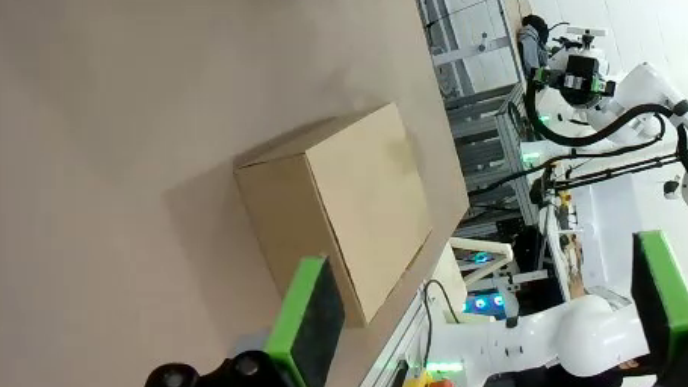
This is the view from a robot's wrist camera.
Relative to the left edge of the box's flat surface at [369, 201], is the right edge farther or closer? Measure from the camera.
farther
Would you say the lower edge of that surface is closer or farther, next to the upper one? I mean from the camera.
closer
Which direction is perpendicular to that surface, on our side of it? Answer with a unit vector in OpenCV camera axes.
(0.86, -0.17, -0.47)
